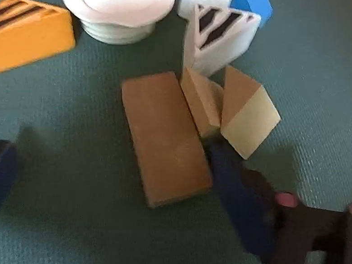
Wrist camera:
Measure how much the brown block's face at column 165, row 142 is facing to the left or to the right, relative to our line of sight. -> 9 degrees right.
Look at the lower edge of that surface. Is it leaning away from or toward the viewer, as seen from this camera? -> Toward.
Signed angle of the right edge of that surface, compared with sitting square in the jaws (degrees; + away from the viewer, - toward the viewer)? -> -2
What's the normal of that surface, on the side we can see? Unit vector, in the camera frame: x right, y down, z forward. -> [0.17, -0.39, -0.90]
